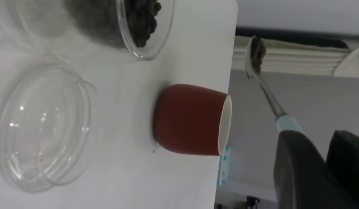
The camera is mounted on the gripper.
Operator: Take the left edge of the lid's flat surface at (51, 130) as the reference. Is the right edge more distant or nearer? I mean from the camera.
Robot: More distant.
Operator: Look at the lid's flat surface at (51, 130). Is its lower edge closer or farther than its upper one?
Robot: Farther.
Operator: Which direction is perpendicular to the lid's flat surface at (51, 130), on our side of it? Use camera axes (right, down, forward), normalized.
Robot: [0.94, 0.14, -0.31]
